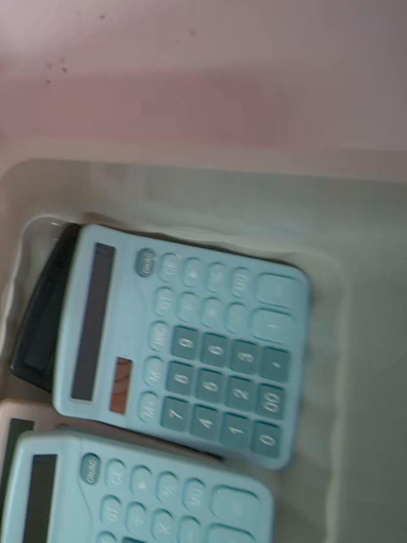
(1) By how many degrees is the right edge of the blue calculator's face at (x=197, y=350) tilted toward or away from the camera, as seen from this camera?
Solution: away by 31°
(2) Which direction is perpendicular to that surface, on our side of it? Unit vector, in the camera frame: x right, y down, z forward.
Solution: (0.53, -0.07, -0.85)
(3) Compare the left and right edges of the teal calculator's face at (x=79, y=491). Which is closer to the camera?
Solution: left
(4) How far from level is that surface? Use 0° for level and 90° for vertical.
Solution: 17°
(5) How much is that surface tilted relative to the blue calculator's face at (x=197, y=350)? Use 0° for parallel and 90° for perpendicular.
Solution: 2°
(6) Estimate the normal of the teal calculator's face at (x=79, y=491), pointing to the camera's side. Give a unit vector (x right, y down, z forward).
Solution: (0.55, -0.04, -0.84)
